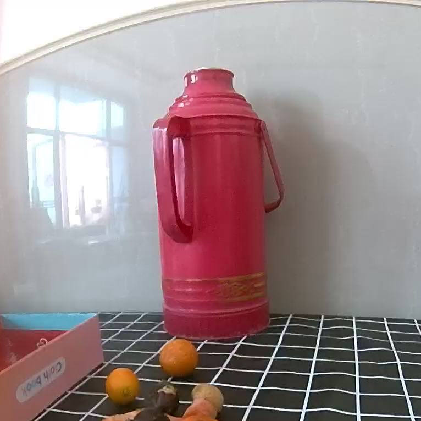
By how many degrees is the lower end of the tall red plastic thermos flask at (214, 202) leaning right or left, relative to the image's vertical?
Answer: 1 deg left
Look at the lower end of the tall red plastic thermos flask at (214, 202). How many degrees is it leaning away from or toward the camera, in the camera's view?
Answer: 0 deg
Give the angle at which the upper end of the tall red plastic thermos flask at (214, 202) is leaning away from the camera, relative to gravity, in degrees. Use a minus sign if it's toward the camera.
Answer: 0
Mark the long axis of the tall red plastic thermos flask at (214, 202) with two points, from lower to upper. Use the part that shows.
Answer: (213, 338) and (219, 68)
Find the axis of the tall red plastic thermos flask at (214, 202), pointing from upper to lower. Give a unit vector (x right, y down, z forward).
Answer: [0.00, 1.00, 0.01]
